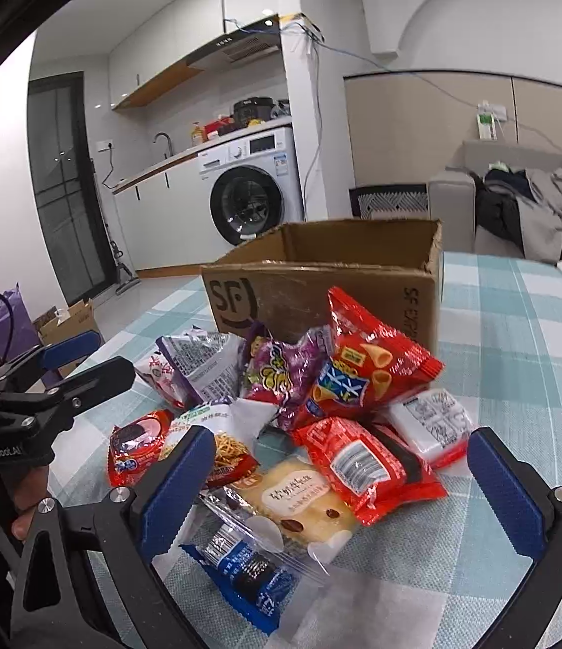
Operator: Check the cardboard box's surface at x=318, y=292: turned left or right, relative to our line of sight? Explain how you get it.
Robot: Normal (right, down, forward): [-0.45, 0.52, -0.73]
Result: left
